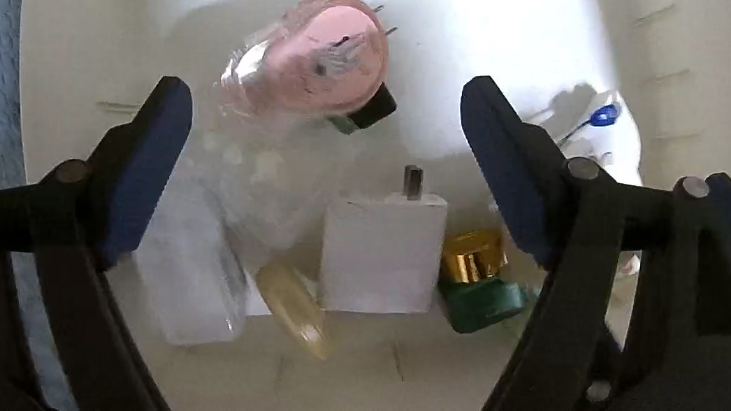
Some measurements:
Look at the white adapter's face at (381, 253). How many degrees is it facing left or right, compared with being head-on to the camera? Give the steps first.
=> Normal (right, down, forward): x=0.09, y=0.21, z=-0.97
Result: 7° right.
